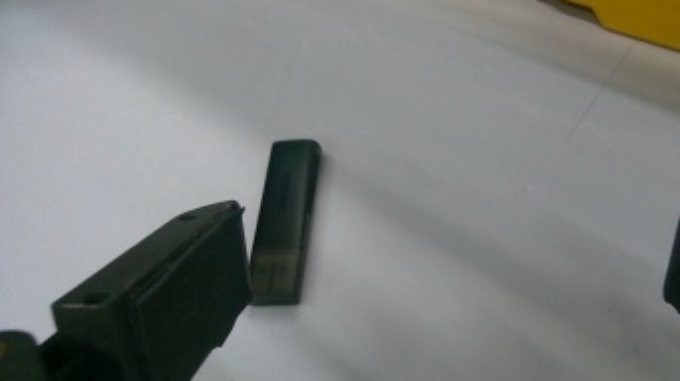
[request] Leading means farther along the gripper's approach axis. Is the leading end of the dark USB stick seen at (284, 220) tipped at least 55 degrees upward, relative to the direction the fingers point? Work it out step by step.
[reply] Ends: upper (298, 137); lower (270, 305)
Axis, lower to upper (right, down, forward): [0.08, -0.83, 0.55]
Fingers: [0.17, -0.28, 0.95]
Result: No
